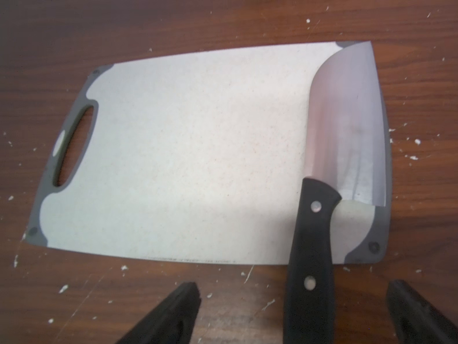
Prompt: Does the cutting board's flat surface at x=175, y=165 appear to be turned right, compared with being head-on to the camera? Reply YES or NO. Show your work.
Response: Normal (right, down, forward): x=-0.39, y=-0.34, z=-0.86
Result: NO

